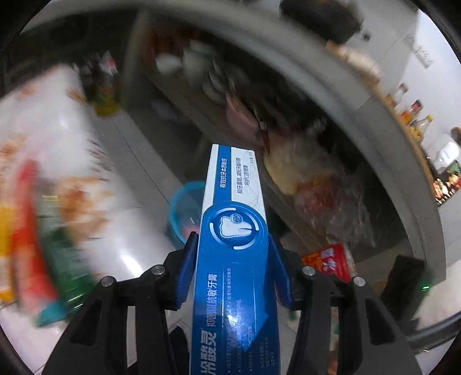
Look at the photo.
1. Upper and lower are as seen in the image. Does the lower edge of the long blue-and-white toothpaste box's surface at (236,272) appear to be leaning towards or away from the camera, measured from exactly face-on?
Towards.
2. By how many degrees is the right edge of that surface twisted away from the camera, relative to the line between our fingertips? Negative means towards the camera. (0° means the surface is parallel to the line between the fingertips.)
7
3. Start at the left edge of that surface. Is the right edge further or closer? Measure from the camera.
Further.
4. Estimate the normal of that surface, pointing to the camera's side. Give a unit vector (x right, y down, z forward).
x=0.13, y=-0.72, z=-0.68
